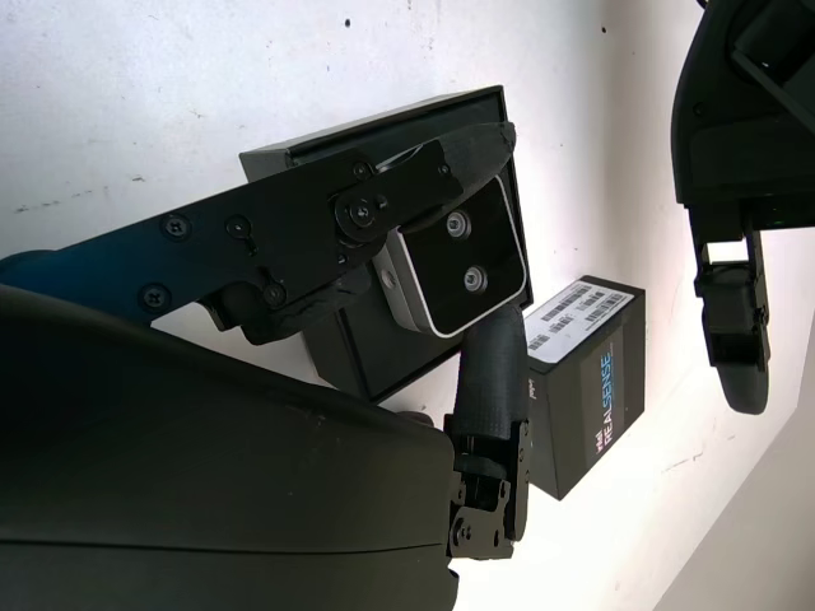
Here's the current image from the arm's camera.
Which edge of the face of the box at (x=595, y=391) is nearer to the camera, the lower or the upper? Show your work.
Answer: Normal (right, down, forward): [0.56, 0.20, -0.80]
Result: the upper edge
